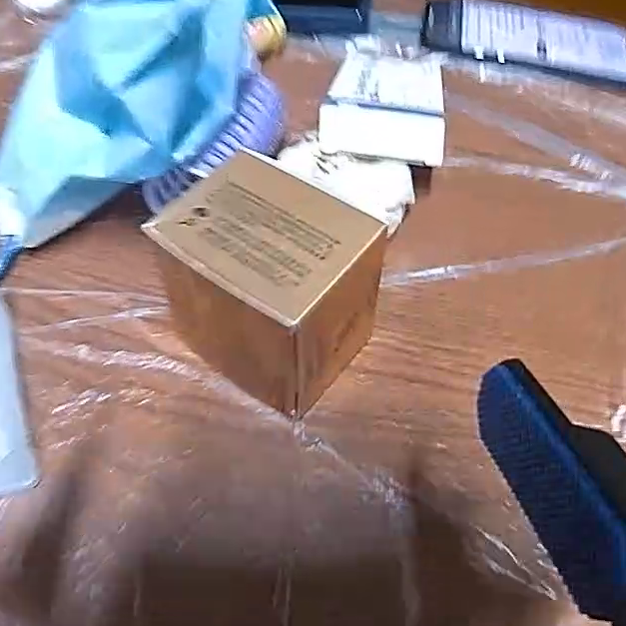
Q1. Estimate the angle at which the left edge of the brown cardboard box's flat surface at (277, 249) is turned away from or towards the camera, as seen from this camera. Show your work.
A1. Normal (right, down, forward): x=0.01, y=-0.56, z=-0.83
Result: away from the camera by 3 deg

